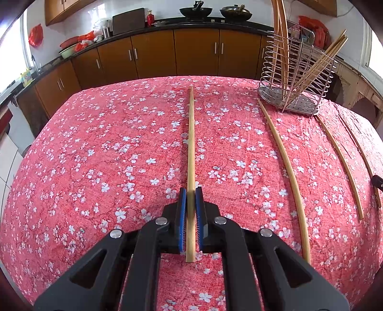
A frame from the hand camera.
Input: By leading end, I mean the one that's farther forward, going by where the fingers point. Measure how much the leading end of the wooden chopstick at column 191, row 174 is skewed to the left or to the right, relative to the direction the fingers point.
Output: To the right by 1 degree
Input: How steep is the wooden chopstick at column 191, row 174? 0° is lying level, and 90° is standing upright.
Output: 1 degree
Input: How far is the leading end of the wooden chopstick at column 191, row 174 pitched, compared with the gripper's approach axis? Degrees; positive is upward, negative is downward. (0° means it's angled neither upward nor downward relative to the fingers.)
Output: 36
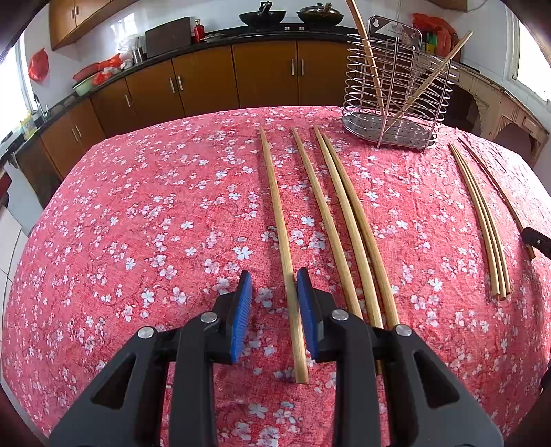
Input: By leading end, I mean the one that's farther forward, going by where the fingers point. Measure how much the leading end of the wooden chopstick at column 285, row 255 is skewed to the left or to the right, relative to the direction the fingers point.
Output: To the left by 8 degrees
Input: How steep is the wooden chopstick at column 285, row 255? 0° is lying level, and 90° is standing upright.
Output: 1 degree
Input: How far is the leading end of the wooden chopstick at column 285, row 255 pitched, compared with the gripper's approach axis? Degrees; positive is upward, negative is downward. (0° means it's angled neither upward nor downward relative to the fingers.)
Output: 35
